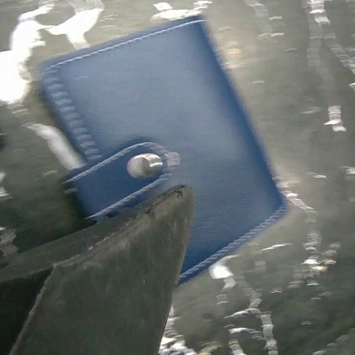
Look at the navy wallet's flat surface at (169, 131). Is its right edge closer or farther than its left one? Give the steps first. Normal (right, down, forward): (0.29, 0.01, -0.96)
Result: Farther
